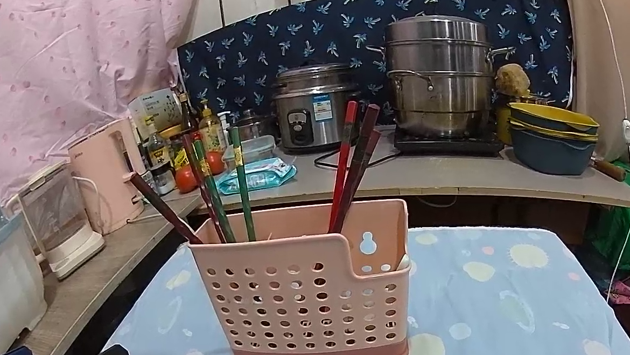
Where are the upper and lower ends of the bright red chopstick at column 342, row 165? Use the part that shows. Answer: column 353, row 100 and column 331, row 232
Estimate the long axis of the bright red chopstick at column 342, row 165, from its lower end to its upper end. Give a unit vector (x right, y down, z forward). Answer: x=0.14, y=-0.99, z=0.02
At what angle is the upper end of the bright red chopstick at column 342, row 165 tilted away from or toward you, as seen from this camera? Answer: 4 degrees away
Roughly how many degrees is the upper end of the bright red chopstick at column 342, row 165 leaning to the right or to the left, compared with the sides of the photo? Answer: 10 degrees right
